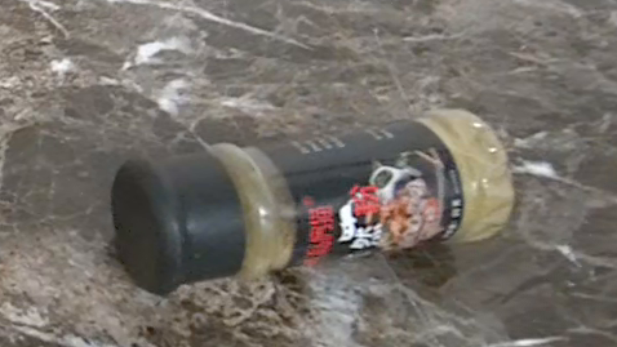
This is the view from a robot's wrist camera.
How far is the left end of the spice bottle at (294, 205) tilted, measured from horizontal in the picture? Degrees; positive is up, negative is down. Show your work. Ends: left (114, 235); right (512, 169)
Result: -9
